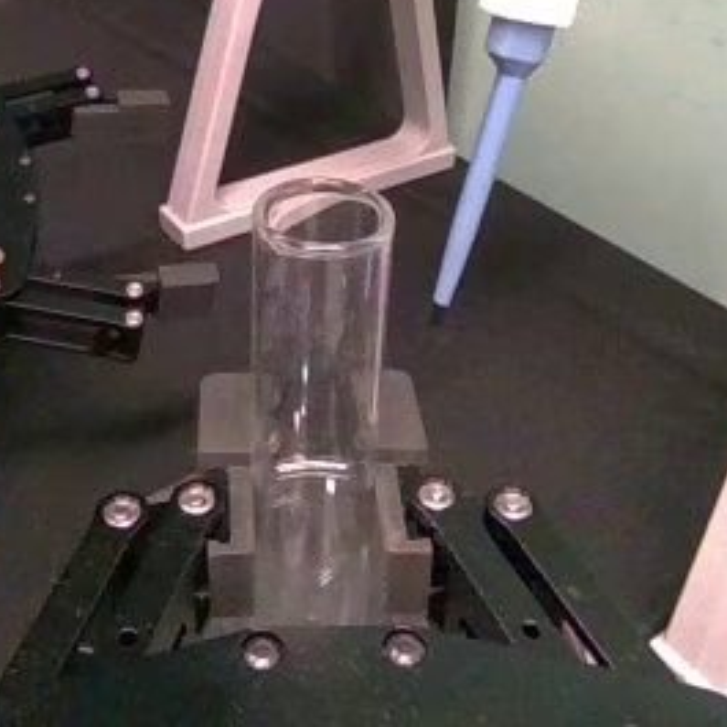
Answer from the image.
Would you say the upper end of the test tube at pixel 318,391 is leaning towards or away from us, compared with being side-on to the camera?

towards us

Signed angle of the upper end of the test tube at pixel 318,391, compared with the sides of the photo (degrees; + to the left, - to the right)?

1

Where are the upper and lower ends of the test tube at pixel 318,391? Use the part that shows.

315,179 and 321,625

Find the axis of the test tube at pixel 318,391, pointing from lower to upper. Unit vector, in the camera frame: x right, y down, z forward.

(0.01, -0.89, -0.45)

